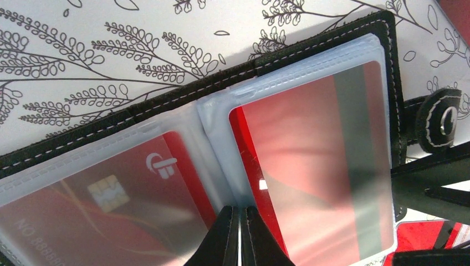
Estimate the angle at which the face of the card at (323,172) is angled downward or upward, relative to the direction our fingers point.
up by 9 degrees
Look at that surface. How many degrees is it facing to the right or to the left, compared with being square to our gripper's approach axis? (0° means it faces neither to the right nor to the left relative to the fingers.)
right by 16 degrees
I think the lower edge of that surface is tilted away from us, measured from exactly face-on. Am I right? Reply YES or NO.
YES
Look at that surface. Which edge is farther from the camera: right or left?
right
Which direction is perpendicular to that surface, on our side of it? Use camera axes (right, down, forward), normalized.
x=0.25, y=0.27, z=-0.93
